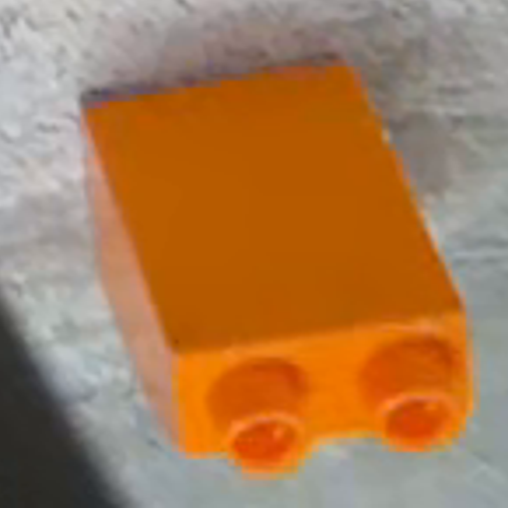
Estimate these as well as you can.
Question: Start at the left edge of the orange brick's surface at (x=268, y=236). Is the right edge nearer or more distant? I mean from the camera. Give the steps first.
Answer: Normal (right, down, forward): (0.12, -0.49, -0.86)
Result: More distant.

